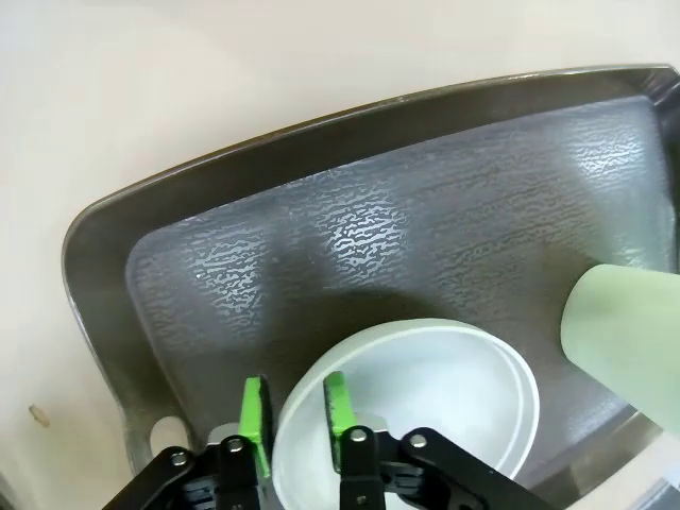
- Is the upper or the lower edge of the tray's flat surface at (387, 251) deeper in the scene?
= Lower
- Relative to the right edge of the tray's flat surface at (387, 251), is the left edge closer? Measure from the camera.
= Yes
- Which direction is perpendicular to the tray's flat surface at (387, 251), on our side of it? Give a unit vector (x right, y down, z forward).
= [0.17, 0.15, -0.98]
